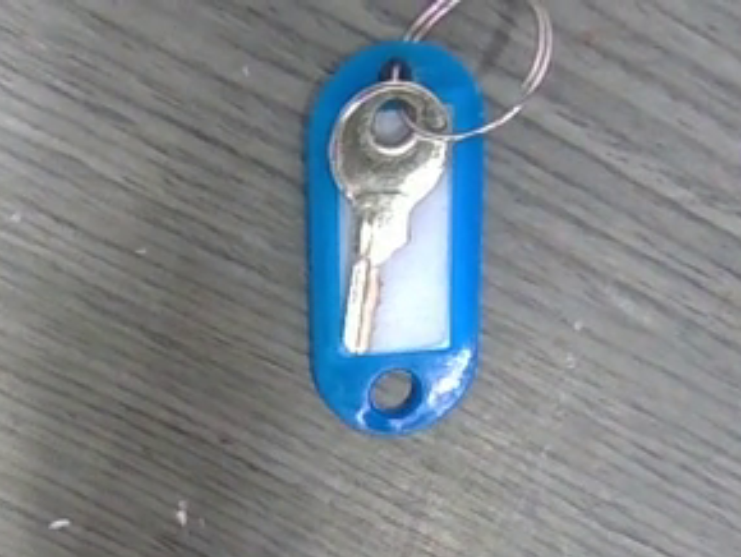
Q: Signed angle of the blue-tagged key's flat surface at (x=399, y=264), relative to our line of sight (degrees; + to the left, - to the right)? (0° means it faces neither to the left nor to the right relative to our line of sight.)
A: -9
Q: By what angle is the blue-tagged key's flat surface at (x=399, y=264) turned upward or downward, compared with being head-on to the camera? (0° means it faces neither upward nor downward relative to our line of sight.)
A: down by 6°
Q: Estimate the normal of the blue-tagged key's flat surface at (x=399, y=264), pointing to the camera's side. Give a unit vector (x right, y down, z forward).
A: [0.12, 0.12, -0.99]
